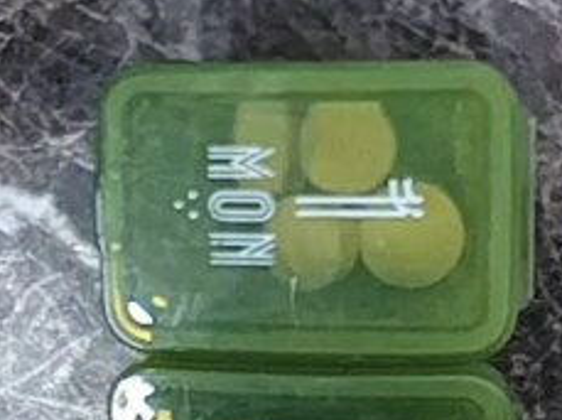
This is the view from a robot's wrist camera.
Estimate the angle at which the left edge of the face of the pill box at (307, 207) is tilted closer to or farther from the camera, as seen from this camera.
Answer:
7 degrees farther from the camera
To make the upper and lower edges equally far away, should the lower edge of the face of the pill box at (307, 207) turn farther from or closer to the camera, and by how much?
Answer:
turn it 7 degrees closer to the camera
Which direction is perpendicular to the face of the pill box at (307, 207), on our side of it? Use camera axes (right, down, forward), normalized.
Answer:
(-0.15, 0.12, -0.98)
